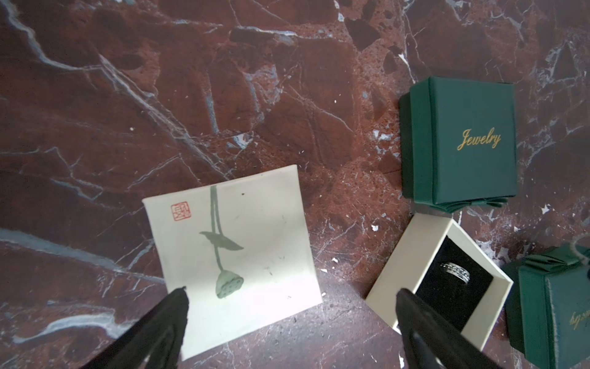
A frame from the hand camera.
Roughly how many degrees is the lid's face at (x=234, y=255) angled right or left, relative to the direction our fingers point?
right by 16 degrees

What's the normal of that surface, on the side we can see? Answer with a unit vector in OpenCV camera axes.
(0.26, 0.01, -0.97)

